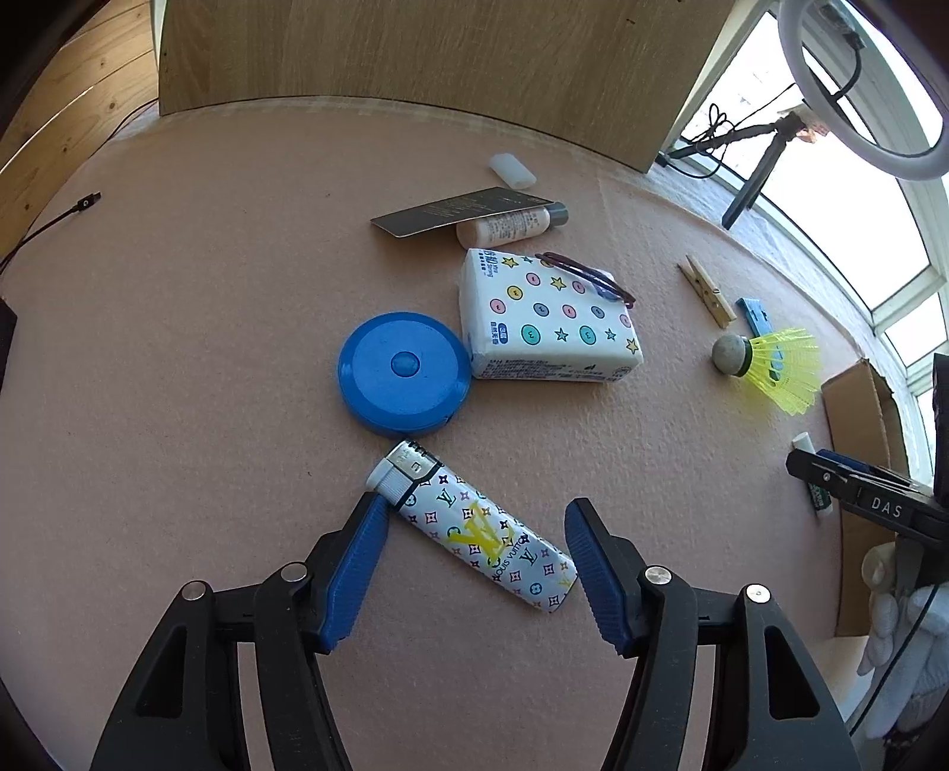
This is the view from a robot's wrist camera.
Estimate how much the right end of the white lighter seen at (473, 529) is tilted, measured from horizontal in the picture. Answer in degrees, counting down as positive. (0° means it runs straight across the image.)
36
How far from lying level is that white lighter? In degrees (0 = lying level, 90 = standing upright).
0 deg
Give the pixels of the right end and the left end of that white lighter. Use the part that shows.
(567, 594) and (382, 458)
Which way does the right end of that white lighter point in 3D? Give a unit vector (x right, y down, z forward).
(0.79, 0.61, -0.09)
